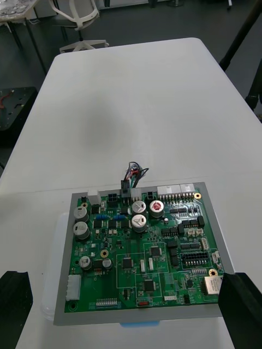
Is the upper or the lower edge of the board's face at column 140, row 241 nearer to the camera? Lower
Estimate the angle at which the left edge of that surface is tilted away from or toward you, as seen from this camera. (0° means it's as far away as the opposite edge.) 4° away
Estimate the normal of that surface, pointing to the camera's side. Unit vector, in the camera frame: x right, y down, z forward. (-0.09, -0.63, -0.77)
